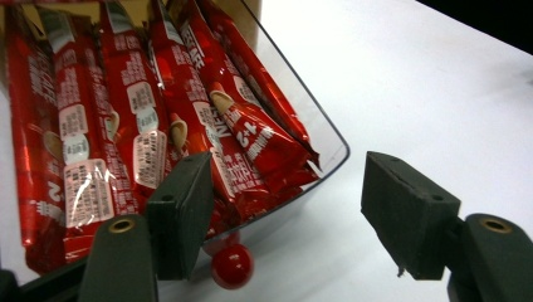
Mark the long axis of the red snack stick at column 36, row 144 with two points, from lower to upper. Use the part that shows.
column 48, row 272 and column 22, row 7

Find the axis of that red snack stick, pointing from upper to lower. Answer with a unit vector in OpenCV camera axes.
x=0.43, y=0.80, z=-0.42

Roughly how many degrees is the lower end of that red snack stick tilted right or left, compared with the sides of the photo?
5° right

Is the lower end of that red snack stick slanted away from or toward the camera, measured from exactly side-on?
toward the camera

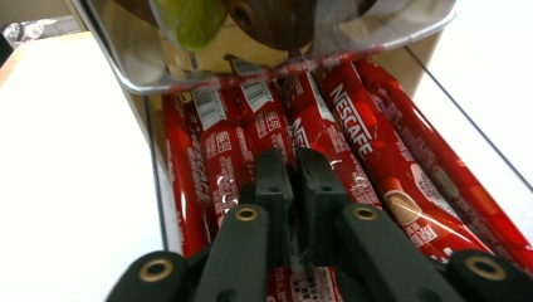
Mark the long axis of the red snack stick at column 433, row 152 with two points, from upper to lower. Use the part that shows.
column 360, row 58 and column 531, row 276

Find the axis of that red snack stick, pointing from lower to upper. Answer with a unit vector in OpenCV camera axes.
x=-0.31, y=-0.80, z=0.52

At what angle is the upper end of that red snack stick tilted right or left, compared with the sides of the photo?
38° left

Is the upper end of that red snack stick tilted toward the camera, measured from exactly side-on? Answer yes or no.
no

